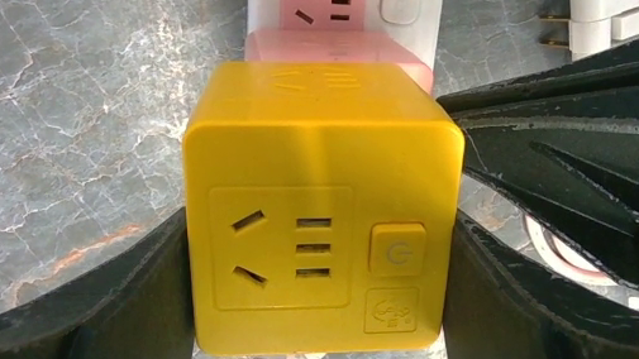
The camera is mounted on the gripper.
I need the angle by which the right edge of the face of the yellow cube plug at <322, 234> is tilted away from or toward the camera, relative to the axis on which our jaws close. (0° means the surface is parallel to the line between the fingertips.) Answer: Away by 4 degrees.
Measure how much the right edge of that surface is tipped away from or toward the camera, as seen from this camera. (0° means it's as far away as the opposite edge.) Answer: Away by 4 degrees.
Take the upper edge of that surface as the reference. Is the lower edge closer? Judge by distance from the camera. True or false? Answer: False.
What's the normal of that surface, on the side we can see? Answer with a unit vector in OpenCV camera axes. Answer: x=0.06, y=0.40, z=-0.92
